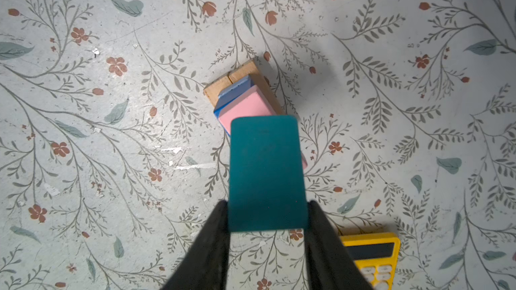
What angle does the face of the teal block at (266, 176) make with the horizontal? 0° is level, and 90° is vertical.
44 degrees.
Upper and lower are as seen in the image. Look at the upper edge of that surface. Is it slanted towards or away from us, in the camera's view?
Away from us.
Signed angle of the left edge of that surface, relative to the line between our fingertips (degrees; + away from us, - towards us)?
-2
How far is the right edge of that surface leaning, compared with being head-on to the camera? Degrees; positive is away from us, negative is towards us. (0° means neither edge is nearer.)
2
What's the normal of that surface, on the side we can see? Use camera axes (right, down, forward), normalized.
(0.00, -0.28, -0.96)
